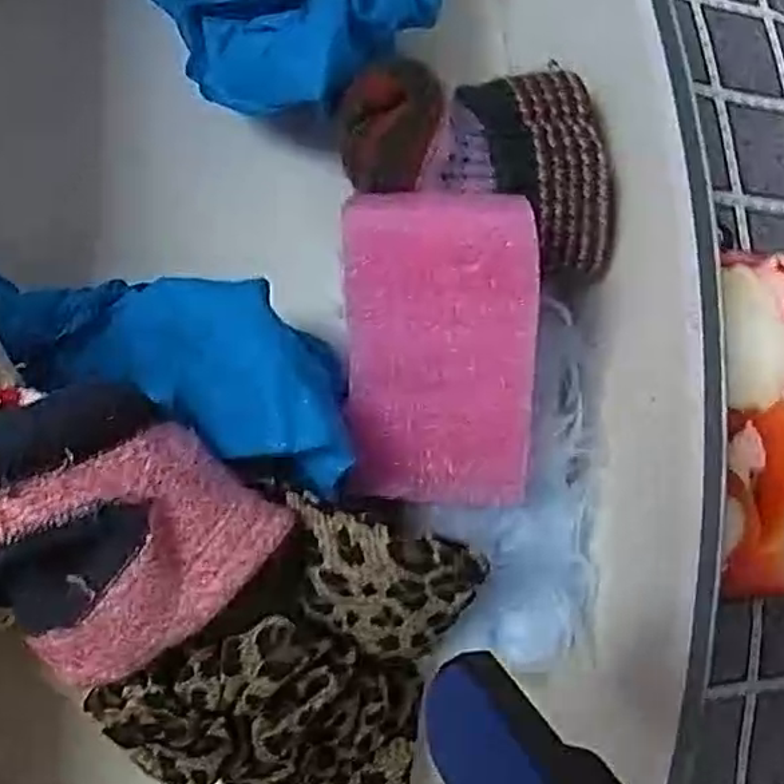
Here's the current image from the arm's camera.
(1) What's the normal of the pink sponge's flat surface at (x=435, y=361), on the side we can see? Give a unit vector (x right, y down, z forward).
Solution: (0.02, 0.39, -0.92)
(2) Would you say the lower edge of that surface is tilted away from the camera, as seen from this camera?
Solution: yes
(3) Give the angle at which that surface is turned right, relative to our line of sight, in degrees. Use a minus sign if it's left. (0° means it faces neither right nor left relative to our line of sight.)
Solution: 5
